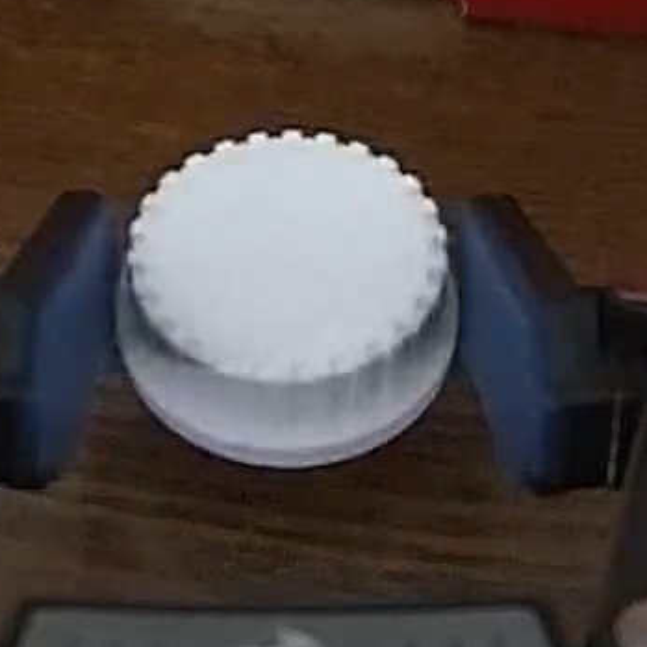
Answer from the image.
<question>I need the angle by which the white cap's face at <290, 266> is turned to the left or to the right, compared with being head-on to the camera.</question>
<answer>to the left by 2°</answer>
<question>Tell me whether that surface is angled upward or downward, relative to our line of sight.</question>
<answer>upward</answer>
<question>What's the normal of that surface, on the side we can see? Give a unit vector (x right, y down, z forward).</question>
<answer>(-0.02, -0.59, -0.81)</answer>
